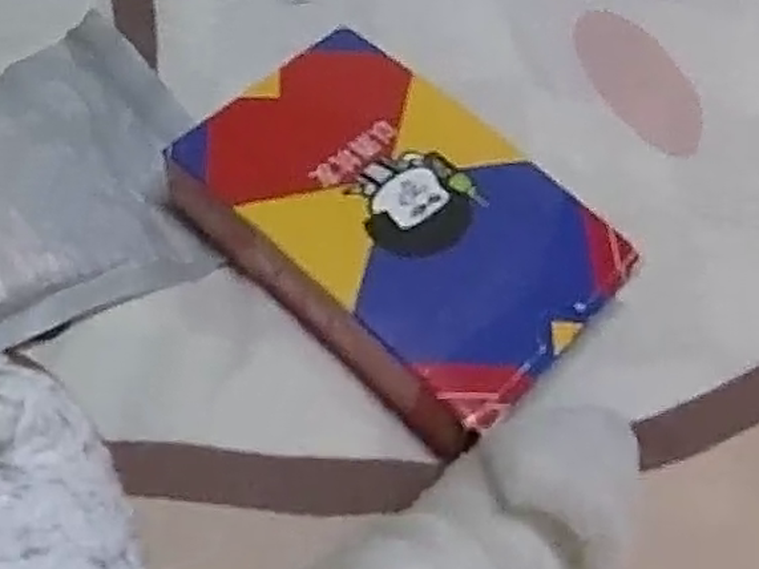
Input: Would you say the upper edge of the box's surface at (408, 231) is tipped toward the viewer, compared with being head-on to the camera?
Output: No
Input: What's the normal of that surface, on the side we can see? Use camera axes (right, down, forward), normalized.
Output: (0.12, -0.52, -0.85)
